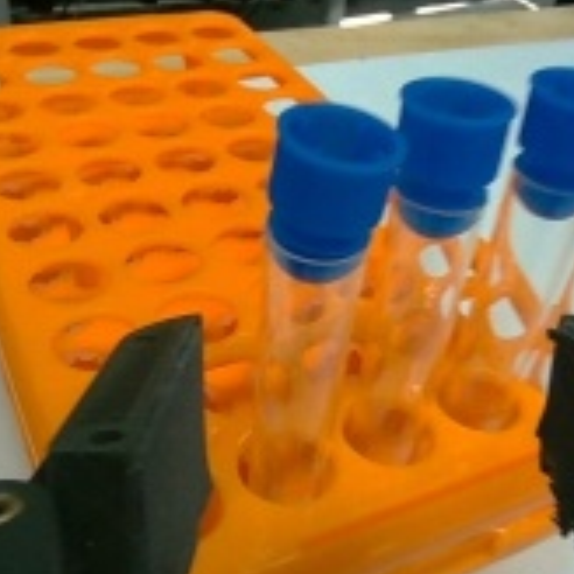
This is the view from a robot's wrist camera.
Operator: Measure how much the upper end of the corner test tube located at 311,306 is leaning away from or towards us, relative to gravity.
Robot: towards by 4°
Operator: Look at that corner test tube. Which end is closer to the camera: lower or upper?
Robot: upper
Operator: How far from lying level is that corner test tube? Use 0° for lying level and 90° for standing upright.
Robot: 86°
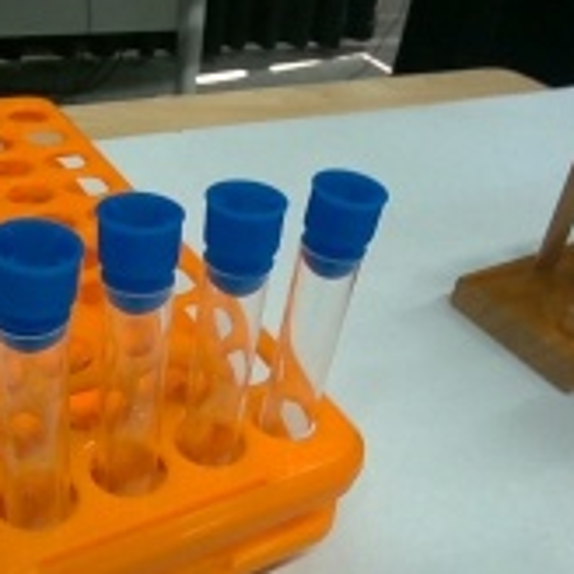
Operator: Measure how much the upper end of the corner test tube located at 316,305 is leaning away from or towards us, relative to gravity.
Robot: towards by 3°
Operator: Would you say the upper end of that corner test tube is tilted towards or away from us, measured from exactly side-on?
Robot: towards
